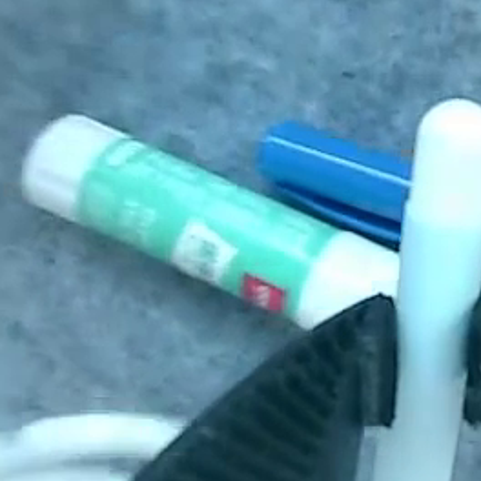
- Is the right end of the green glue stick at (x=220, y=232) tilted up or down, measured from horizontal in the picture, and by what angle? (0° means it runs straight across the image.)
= 23° down
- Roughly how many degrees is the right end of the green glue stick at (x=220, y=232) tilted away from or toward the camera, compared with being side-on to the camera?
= 25° toward the camera
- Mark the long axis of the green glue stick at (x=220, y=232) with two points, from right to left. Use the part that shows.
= (x=390, y=306) and (x=28, y=149)
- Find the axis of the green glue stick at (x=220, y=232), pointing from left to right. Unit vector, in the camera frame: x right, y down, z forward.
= (0.84, 0.39, -0.38)
